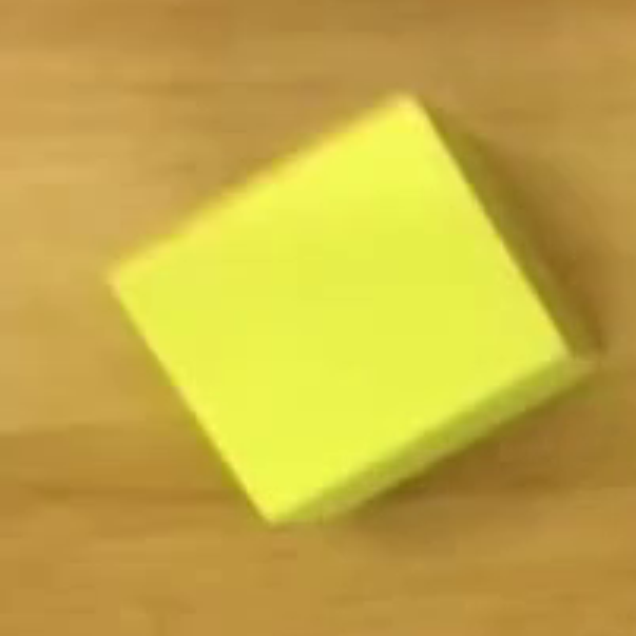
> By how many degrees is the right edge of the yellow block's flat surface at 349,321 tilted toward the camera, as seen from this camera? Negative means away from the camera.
8
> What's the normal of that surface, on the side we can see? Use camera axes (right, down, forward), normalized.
[-0.15, 0.09, -0.99]
